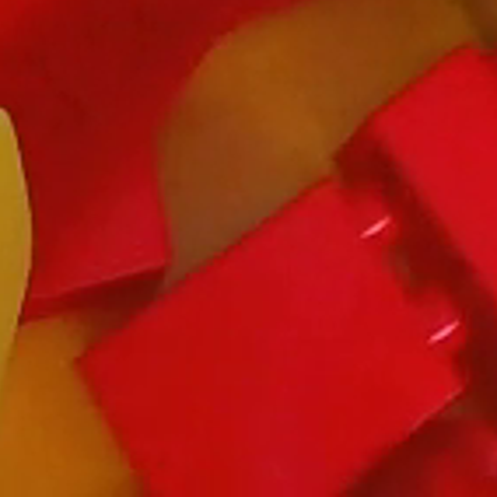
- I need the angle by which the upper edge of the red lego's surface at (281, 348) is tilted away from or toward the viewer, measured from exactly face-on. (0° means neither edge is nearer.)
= 4 degrees away
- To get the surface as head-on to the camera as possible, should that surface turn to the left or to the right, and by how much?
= turn it 6 degrees left
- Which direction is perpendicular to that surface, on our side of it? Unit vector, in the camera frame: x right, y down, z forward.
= (0.09, -0.12, -0.99)
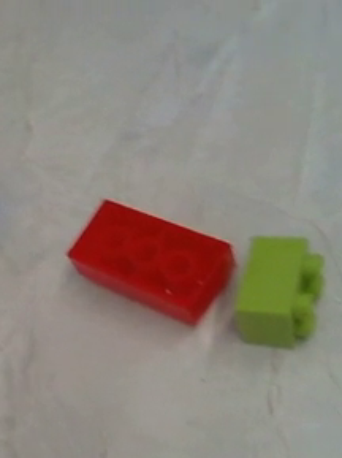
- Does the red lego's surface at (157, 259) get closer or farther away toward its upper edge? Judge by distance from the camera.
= farther away
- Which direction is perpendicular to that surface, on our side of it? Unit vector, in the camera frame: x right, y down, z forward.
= (-0.27, -0.46, -0.84)
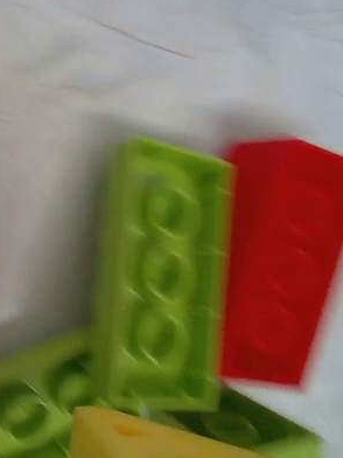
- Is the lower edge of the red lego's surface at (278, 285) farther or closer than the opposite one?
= farther
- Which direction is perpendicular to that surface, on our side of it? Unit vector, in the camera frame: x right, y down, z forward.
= (0.61, 0.08, -0.79)
